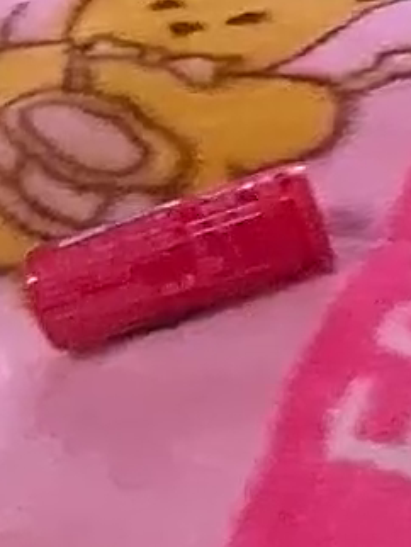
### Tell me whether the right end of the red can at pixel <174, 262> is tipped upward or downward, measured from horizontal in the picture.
Up

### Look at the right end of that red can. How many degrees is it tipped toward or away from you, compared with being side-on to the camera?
8° toward

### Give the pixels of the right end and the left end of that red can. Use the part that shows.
<323, 214> and <29, 311>

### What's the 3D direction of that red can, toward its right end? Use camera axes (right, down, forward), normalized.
(0.95, -0.30, -0.11)

